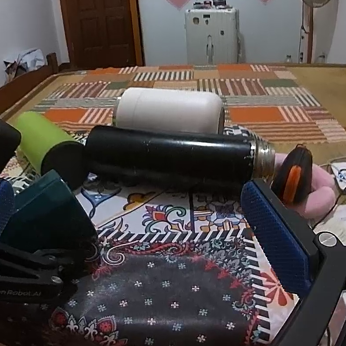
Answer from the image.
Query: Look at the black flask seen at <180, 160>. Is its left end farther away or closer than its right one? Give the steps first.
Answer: Ends: left <84, 150>; right <275, 166>
Axis, right to left (right, down, forward): [-0.97, -0.11, 0.22]
Result: Farther away.
